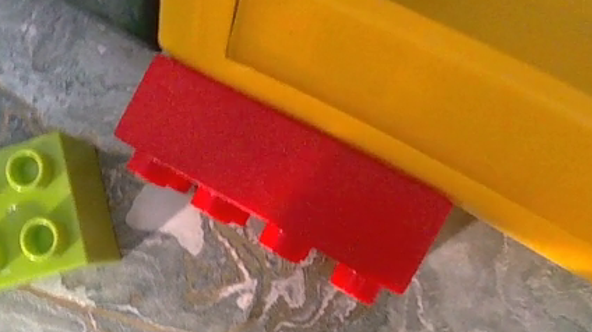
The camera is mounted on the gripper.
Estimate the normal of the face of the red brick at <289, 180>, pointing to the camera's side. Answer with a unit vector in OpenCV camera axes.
x=-0.07, y=-0.09, z=-0.99
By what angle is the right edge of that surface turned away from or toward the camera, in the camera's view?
toward the camera by 5°
